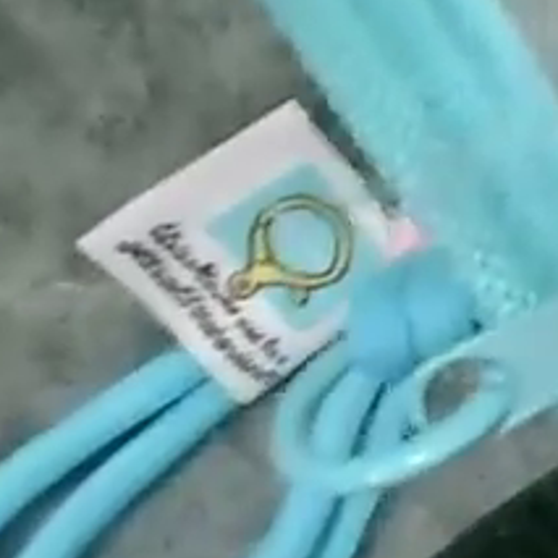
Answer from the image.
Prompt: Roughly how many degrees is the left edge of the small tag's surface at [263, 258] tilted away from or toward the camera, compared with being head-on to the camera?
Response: 5° toward

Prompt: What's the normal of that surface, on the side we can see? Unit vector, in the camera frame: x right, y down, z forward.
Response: [0.10, -0.03, -0.99]

